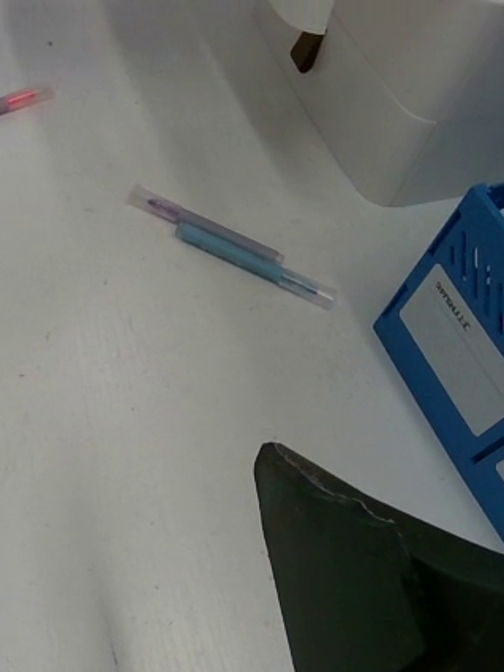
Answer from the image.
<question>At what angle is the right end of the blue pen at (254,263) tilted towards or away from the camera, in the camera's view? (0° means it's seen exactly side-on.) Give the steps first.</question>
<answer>Ends: right (334,301); left (176,227)
Axis, left to right (right, down, forward): (0.89, 0.45, -0.02)
Result: 4 degrees towards the camera</answer>
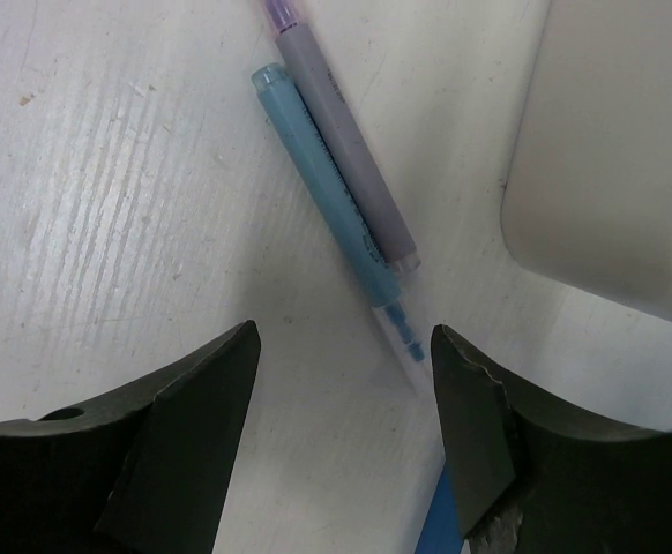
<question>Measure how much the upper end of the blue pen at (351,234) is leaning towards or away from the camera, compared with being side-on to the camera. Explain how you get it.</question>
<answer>Ends: upper (265,67); lower (431,390)
Axis, lower to upper (right, down, forward): (-0.46, -0.84, -0.29)
Result: 15 degrees towards the camera</answer>
